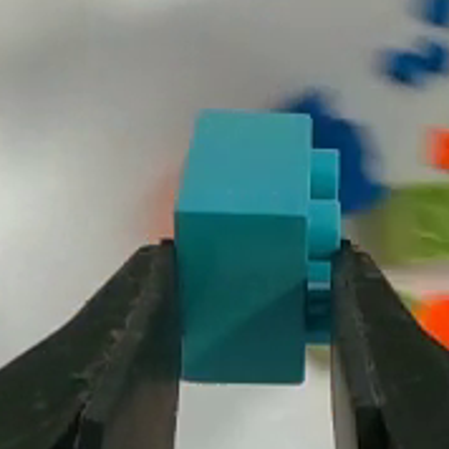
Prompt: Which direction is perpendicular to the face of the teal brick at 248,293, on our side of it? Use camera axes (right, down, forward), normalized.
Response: [-0.02, 0.55, -0.83]

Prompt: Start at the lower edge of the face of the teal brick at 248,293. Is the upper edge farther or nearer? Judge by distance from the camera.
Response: Nearer.

